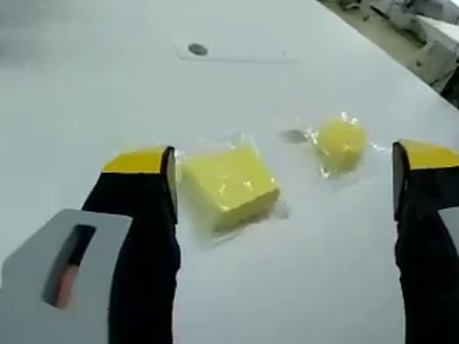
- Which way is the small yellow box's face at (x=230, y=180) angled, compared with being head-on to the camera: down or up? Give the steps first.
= Normal (right, down, forward): [0.24, -0.57, -0.79]
Result: up
